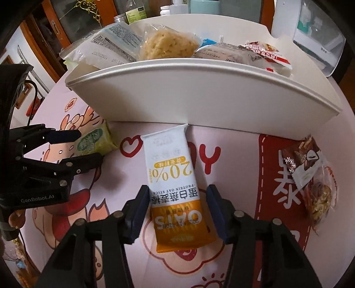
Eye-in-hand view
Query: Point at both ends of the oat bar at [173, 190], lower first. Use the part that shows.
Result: [185, 251] and [162, 127]
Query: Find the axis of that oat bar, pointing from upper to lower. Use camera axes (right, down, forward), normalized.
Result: [0.19, 0.84, -0.51]
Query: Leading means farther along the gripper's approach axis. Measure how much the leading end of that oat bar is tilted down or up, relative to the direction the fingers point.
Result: up by 48 degrees
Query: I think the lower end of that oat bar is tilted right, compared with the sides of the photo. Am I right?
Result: yes
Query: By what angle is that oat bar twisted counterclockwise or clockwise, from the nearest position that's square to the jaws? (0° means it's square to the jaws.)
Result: counterclockwise by 15 degrees
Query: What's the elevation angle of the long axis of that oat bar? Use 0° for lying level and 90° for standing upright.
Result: 3 degrees
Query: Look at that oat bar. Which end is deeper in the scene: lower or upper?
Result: upper
